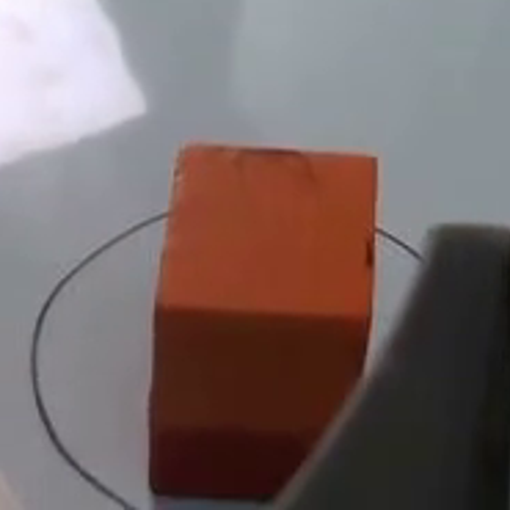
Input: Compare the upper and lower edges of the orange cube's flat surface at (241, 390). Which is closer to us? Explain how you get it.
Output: Normal (right, down, forward): [-0.08, 0.83, -0.55]
Result: Upper
